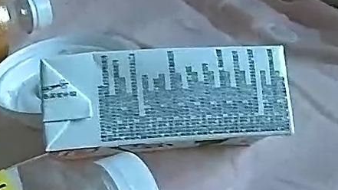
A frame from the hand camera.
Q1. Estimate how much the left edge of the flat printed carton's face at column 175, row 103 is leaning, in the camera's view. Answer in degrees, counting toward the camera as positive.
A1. 7

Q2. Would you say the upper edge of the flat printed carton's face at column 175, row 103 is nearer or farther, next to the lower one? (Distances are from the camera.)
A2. Farther.

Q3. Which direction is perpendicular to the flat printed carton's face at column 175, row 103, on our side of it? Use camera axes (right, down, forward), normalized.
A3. (0.12, -0.17, -0.98)

